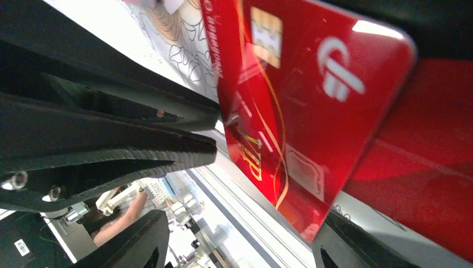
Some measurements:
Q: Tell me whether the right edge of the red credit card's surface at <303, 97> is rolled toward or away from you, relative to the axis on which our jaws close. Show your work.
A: Normal (right, down, forward): (-0.79, 0.51, -0.35)
Line between the fingertips: (1.00, -0.01, -0.04)
Result: Toward me
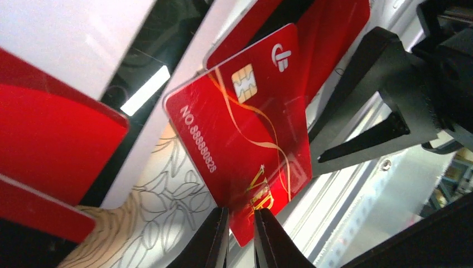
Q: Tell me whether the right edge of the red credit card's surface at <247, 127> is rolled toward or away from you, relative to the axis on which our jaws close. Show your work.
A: Normal (right, down, forward): (0.60, 0.35, -0.72)
Line between the fingertips: (1.00, -0.01, -0.03)
Result: Away from me
